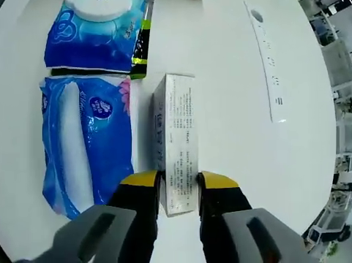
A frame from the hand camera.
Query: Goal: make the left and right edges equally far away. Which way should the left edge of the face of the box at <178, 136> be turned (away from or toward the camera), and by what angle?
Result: turn it 19° away from the camera
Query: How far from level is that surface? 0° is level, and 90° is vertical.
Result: 1°
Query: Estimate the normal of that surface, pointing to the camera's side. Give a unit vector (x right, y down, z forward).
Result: (0.31, -0.01, -0.95)
